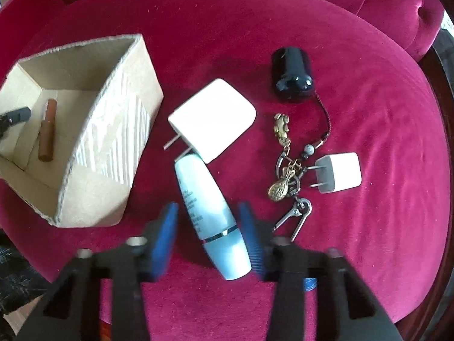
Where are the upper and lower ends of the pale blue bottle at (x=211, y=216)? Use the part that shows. (x=184, y=153) and (x=239, y=277)
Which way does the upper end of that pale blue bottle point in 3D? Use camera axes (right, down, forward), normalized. [-0.42, -0.88, 0.20]
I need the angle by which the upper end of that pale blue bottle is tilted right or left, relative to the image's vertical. left by 24°
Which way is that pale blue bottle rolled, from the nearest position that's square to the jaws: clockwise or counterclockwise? counterclockwise
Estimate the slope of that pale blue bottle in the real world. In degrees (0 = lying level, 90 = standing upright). 4°
